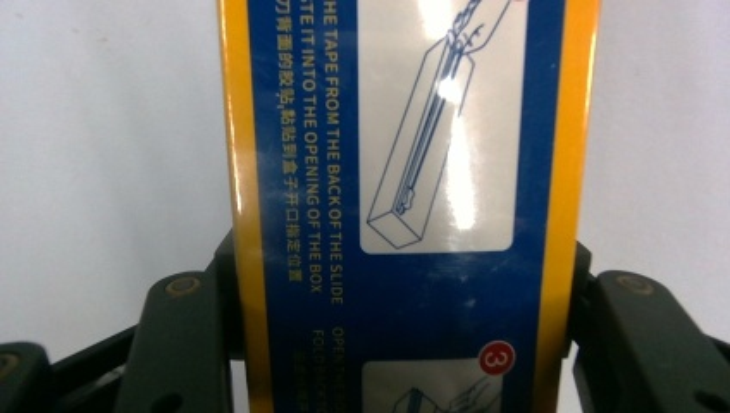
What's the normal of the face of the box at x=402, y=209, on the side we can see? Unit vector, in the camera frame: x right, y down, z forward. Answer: x=0.01, y=0.20, z=-0.98
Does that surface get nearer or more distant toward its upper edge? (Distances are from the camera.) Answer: nearer
